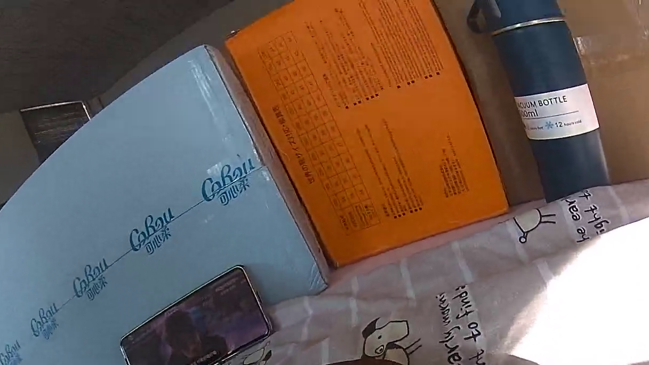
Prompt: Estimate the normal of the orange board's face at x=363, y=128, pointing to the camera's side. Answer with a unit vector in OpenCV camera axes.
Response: [-0.25, 0.21, -0.94]

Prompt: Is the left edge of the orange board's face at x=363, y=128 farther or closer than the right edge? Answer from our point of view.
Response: Farther.

